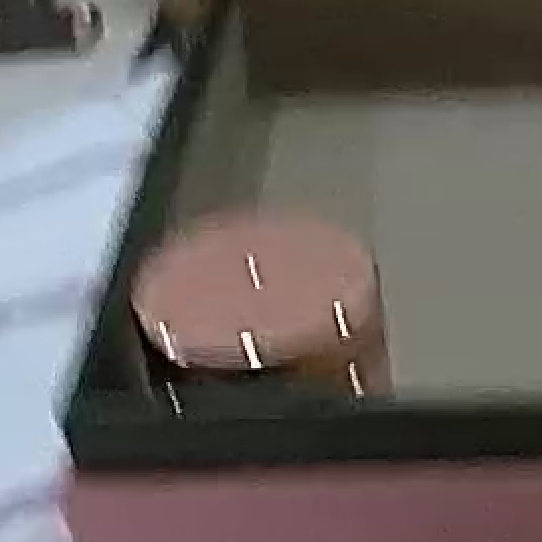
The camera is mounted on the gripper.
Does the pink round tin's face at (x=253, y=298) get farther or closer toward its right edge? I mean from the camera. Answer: Closer
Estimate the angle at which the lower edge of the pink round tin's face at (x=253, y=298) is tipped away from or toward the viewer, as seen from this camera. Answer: 52° toward
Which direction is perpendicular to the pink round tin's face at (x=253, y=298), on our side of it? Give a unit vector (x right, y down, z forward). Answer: [-0.11, -0.80, -0.59]
